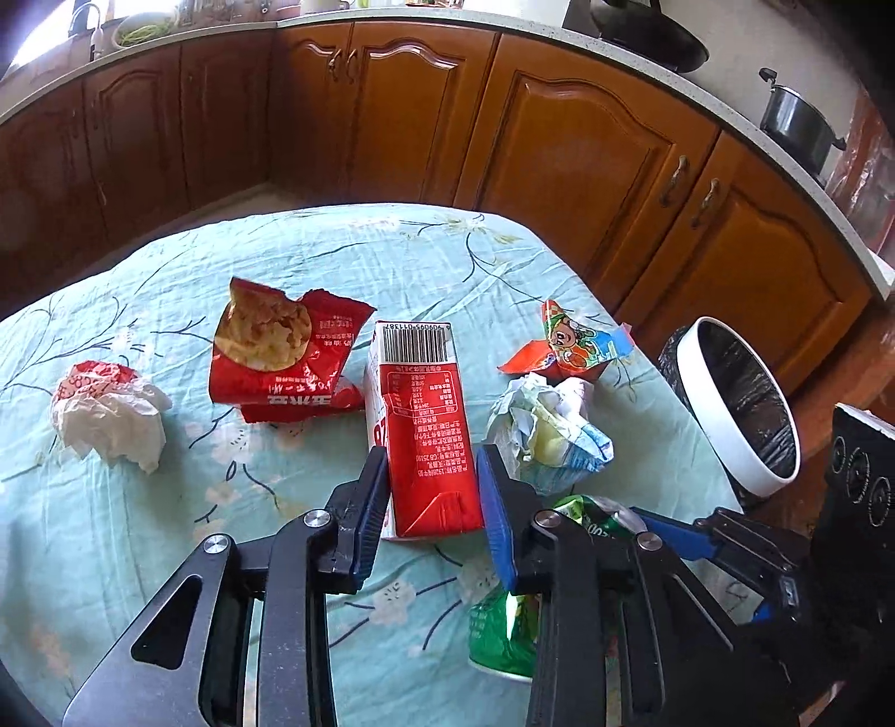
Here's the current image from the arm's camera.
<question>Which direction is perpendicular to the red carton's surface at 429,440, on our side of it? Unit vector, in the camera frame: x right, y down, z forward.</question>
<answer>x=0.13, y=-0.51, z=-0.85</answer>
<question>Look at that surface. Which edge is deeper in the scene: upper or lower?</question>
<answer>upper</answer>
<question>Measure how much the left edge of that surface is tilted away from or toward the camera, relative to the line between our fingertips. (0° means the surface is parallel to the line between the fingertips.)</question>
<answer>toward by 4 degrees</answer>
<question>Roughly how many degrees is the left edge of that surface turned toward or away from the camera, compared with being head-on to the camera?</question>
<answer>toward by 5 degrees</answer>
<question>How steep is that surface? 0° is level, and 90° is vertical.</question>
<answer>10 degrees</answer>
